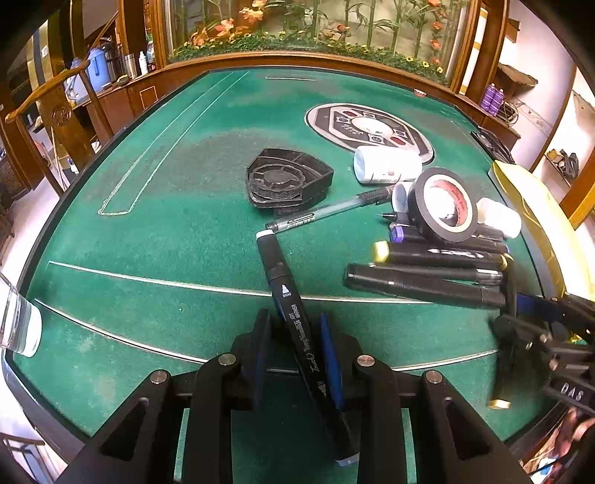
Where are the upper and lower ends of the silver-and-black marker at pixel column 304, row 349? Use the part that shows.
column 263, row 230 and column 349, row 463
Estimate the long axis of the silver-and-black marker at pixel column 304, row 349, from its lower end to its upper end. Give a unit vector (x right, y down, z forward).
x=-0.33, y=-0.77, z=0.54
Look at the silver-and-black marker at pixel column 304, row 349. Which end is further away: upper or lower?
Upper
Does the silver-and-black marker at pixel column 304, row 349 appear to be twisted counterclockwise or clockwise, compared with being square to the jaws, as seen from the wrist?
Counterclockwise
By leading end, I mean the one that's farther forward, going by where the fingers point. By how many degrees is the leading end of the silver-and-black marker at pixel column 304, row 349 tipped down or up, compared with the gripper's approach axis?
43 deg up
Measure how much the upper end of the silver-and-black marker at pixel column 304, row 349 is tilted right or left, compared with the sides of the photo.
20 deg left
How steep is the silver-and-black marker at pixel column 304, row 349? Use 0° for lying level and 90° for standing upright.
0 deg
